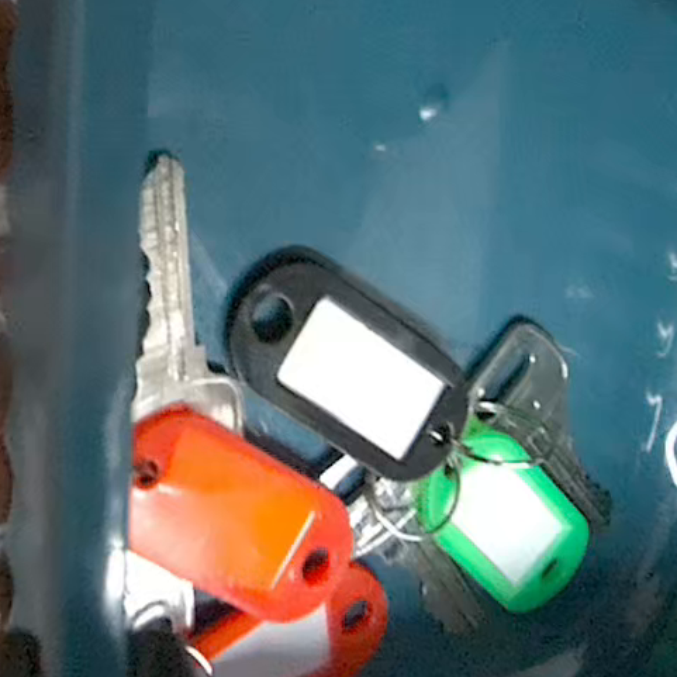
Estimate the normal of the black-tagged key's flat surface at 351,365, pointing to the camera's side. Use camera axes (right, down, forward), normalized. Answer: x=0.53, y=0.29, z=-0.79
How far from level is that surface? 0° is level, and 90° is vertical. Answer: 5 degrees.
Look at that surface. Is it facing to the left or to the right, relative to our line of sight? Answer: To the right.
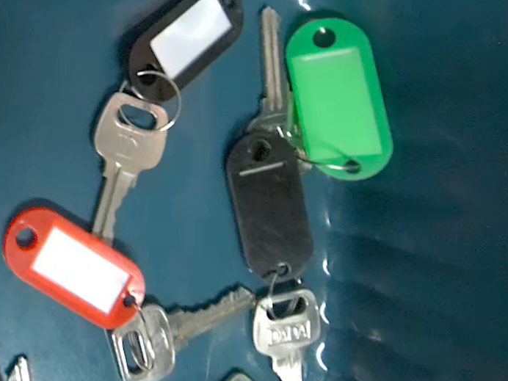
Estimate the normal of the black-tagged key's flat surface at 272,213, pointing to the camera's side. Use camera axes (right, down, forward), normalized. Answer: x=0.54, y=0.27, z=-0.80
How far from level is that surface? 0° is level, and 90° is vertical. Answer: 11 degrees.
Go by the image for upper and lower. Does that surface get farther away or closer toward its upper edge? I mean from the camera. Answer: Closer.
